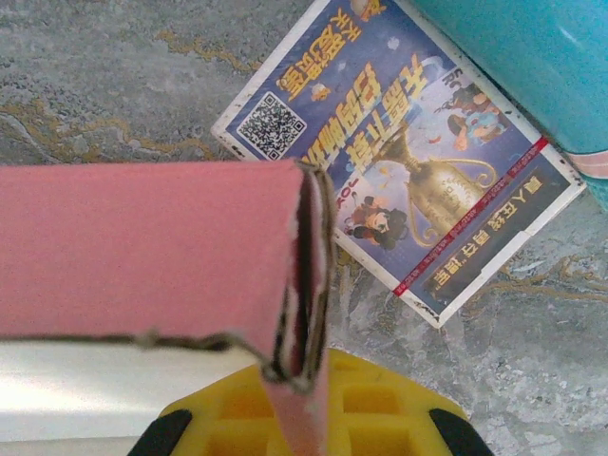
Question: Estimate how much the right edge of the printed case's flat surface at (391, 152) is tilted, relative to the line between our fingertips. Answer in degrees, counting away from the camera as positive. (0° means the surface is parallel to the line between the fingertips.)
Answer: 1

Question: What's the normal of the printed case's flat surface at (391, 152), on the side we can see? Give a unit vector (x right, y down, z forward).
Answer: [0.01, 0.21, -0.98]

